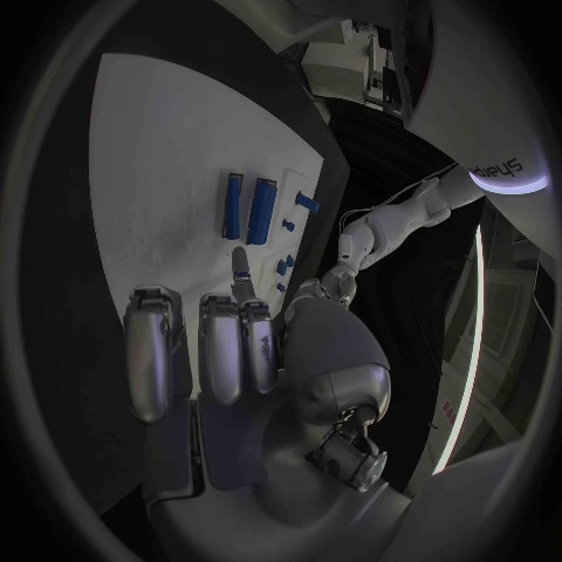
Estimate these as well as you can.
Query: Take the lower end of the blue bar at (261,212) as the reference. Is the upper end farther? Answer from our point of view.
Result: no
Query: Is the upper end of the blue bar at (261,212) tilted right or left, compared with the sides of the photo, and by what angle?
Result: right by 11 degrees
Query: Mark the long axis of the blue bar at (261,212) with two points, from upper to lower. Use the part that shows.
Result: (267,179) and (255,245)
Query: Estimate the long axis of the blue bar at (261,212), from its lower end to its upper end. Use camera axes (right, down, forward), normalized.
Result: [0.27, -0.83, -0.49]
